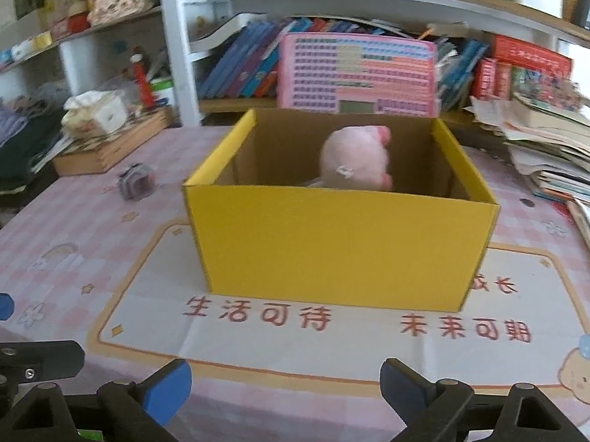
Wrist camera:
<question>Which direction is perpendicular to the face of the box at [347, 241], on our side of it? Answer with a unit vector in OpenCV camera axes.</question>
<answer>[-0.13, 0.57, -0.81]</answer>
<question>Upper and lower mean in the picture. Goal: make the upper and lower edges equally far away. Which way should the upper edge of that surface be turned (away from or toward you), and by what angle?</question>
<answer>turn it 38° away from me</answer>
